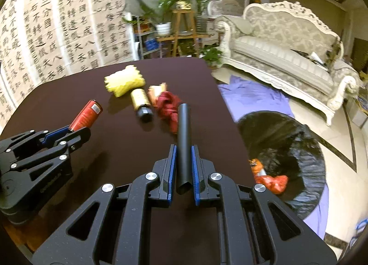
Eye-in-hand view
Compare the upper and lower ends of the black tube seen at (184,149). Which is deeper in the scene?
upper
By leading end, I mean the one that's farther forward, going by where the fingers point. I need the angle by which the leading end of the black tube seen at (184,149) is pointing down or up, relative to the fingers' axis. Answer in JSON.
{"direction": "up", "degrees": 31}
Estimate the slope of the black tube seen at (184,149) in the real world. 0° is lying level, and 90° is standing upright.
2°
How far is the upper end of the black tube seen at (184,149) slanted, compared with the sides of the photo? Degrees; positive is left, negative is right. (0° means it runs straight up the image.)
1
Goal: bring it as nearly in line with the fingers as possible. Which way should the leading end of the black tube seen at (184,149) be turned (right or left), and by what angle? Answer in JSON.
{"turn": "right", "degrees": 1}
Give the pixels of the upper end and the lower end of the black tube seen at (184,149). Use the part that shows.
(183,103) and (185,194)
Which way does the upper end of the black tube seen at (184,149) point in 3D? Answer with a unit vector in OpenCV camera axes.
(-0.02, -0.79, 0.61)
